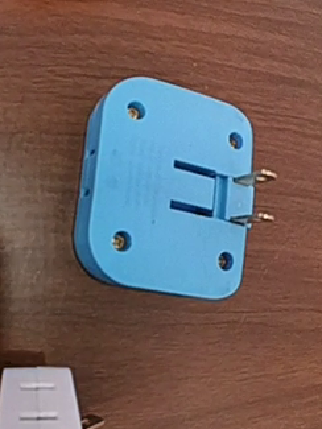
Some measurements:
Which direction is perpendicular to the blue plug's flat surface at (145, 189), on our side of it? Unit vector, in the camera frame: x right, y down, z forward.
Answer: [0.44, -0.10, -0.89]
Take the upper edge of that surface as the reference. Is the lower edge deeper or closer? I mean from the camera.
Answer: closer
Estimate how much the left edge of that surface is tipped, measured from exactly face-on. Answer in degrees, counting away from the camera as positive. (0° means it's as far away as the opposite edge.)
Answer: -25
